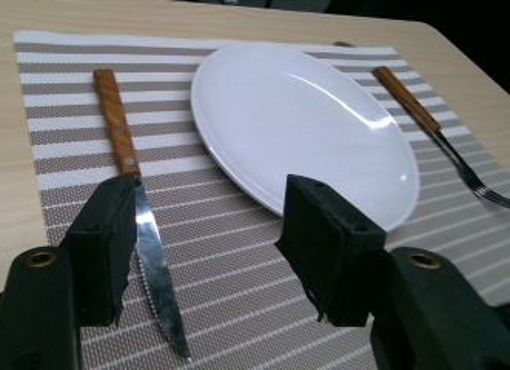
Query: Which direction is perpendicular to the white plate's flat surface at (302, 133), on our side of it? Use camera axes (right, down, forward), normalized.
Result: [0.42, -0.53, -0.74]
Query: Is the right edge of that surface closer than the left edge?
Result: No
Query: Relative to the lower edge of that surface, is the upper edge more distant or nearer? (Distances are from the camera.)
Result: More distant
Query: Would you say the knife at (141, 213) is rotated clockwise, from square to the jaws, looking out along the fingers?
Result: No
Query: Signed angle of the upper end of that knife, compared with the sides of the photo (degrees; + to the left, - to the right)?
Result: 15
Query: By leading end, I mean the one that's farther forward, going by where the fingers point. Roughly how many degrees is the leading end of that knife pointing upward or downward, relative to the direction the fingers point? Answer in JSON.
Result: {"direction": "up", "degrees": 46}
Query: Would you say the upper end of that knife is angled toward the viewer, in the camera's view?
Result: No
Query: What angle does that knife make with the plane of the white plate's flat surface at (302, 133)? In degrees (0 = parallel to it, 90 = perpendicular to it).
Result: 2°
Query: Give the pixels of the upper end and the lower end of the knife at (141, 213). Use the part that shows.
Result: (103, 68) and (180, 364)
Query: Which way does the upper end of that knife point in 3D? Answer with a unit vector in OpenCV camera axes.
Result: [-0.37, -0.86, 0.35]
